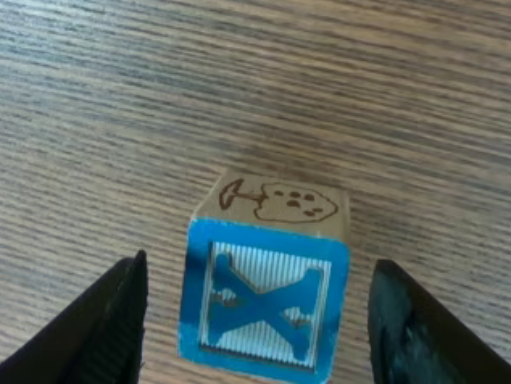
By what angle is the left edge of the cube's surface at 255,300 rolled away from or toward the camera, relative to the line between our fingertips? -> 8 degrees away.
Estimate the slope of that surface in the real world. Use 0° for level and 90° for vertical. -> 2 degrees.
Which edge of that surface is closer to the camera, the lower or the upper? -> Upper.
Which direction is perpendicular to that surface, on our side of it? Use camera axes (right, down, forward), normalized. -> x=-0.15, y=0.28, z=-0.95
